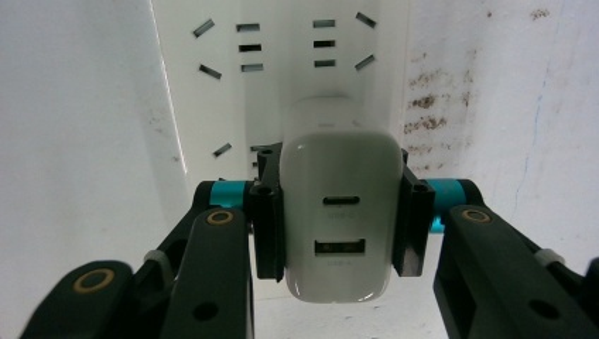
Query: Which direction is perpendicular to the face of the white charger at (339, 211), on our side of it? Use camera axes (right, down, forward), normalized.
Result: x=0.05, y=0.31, z=-0.95
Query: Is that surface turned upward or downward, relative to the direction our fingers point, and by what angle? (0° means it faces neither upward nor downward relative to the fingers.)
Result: 0°
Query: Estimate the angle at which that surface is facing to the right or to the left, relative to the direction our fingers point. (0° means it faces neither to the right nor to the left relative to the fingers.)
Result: right by 2°
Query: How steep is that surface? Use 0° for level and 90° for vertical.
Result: 5°
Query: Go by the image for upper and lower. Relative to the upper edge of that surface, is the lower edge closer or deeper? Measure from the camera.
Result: deeper
